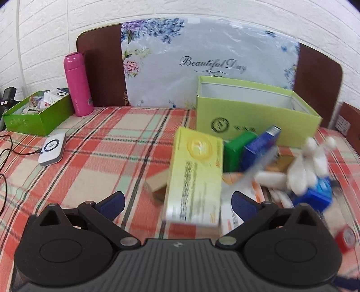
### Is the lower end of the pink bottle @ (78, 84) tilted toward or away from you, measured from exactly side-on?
away from me

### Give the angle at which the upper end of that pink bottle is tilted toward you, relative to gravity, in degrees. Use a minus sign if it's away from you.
0

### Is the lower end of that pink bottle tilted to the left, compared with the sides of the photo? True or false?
false

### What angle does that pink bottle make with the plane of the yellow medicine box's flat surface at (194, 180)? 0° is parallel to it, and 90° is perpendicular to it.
58 deg

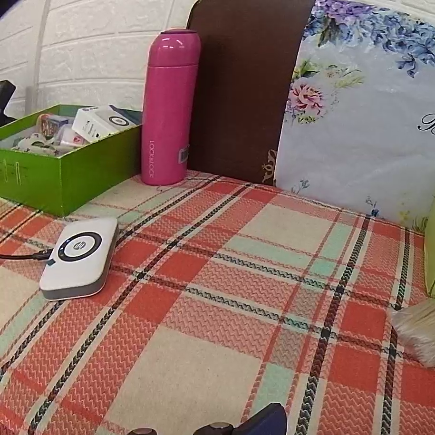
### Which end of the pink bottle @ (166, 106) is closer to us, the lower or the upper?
the upper end

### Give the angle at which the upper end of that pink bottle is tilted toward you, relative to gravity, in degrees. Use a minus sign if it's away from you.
0

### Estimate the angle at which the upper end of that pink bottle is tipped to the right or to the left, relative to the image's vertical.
to the right by 8 deg

